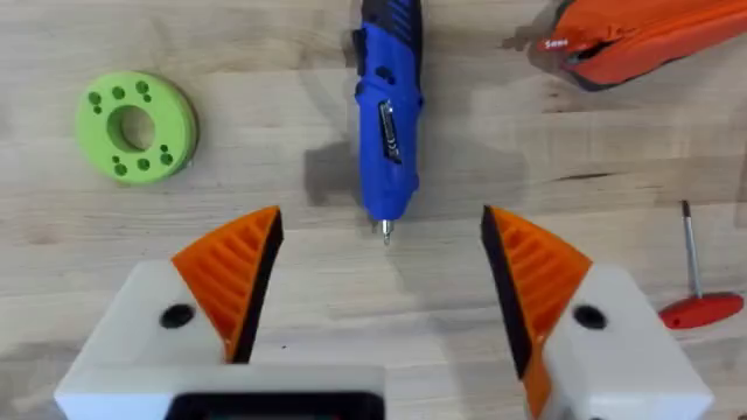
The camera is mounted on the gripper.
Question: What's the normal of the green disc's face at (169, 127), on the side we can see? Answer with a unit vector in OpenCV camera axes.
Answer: [0.03, 0.23, -0.97]

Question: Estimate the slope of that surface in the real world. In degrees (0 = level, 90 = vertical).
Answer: 1°.

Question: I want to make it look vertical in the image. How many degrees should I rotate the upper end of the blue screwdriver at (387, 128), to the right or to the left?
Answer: Turn it 1° left.

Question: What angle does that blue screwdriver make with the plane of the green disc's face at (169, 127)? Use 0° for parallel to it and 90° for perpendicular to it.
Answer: 2°.

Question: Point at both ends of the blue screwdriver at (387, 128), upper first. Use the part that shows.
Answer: (389, 0) and (386, 244)

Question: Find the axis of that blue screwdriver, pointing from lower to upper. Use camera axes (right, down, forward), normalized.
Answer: [0.01, -0.98, -0.19]

